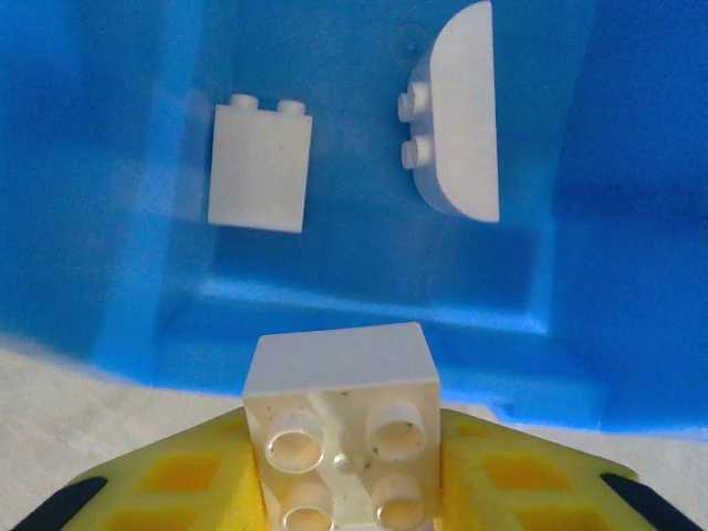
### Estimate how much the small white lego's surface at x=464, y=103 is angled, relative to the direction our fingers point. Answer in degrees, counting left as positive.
-1

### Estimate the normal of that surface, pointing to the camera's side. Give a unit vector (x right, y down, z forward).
x=0.03, y=0.14, z=-0.99

